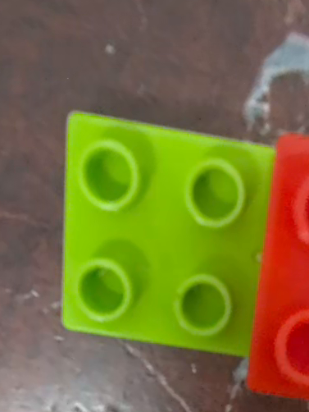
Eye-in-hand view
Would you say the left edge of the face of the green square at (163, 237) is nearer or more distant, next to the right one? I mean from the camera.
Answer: more distant
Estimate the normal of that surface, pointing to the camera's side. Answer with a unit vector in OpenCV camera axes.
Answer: (-0.23, 0.00, -0.97)
